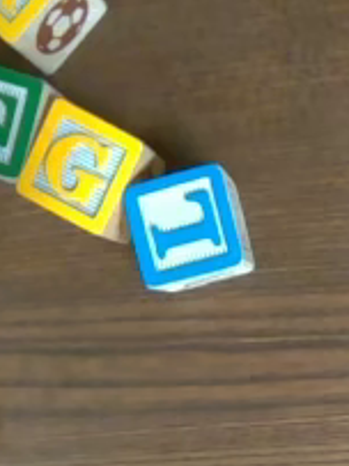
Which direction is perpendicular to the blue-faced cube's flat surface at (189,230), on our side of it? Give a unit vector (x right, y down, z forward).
(-0.23, -0.10, -0.97)
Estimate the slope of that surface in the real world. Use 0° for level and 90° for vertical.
1 degree
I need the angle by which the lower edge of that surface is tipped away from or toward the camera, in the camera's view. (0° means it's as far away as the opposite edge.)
toward by 6 degrees
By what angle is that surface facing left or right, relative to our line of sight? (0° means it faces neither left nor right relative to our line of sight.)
left by 12 degrees
